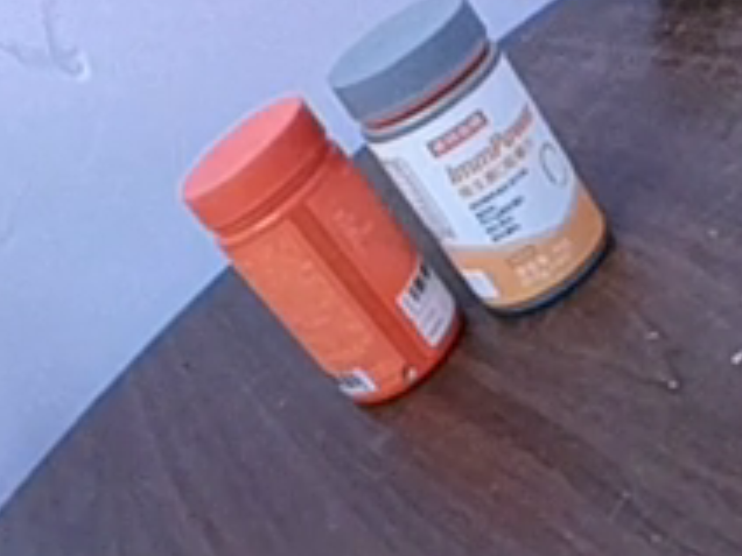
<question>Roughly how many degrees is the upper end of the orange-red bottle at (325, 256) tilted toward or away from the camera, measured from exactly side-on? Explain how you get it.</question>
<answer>Ends: upper (230, 132); lower (421, 379)
Axis, lower to upper (right, down, forward): [-0.57, -0.72, -0.39]
Result: 21 deg toward.</answer>
